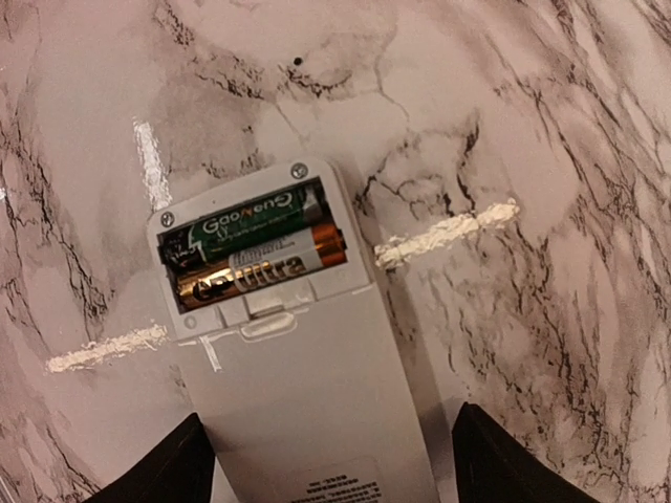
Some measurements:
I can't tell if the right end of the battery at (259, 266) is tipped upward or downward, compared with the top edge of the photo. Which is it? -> Up
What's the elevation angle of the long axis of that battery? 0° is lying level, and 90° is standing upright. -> 0 degrees
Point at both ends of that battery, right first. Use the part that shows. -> (341, 235) and (178, 298)
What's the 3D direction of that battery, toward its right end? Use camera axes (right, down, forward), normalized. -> (0.94, -0.35, -0.01)
